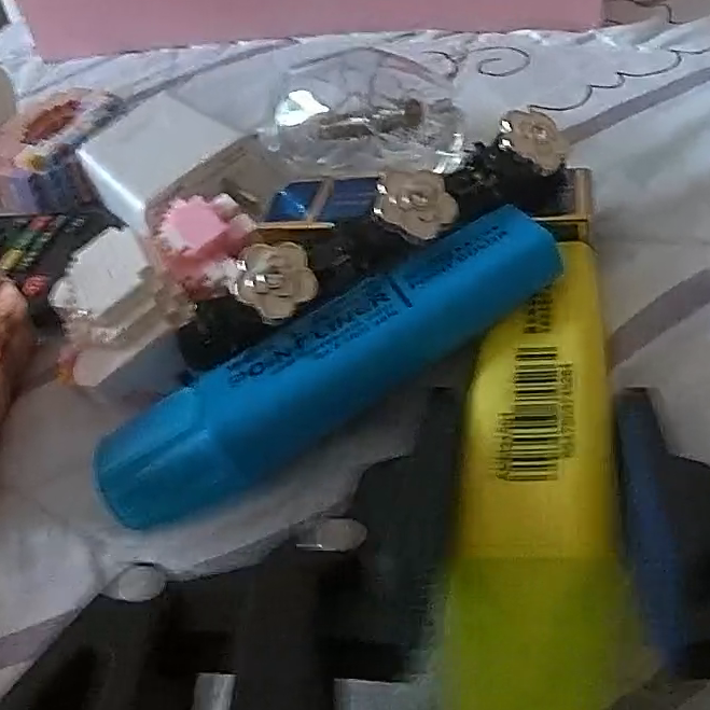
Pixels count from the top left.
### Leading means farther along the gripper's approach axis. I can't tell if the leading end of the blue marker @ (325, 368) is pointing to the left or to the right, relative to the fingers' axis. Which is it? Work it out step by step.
Ends: right (550, 233); left (104, 500)
Axis, left to right (right, down, forward): (0.86, -0.51, 0.01)
Fingers: (0.25, -0.41, 0.88)
Result: Right.

